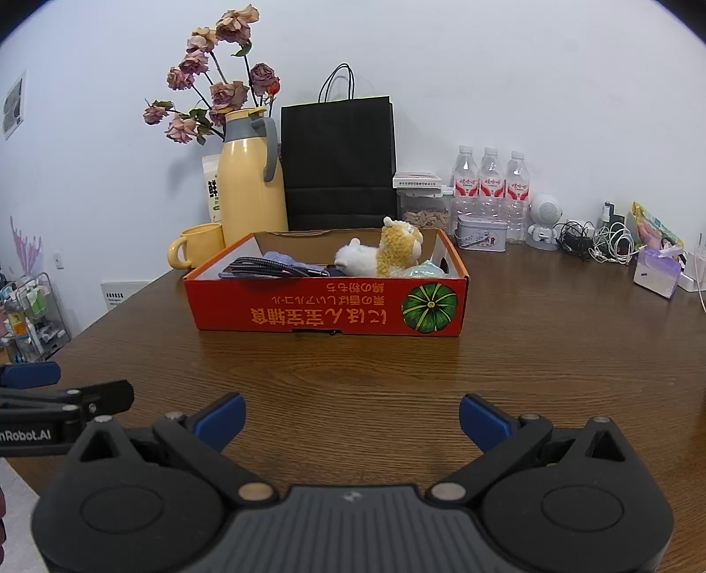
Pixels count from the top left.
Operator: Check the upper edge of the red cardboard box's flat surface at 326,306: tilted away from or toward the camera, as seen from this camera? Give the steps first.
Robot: Normal (right, down, forward): x=-0.11, y=0.44, z=-0.89
Result: Toward.
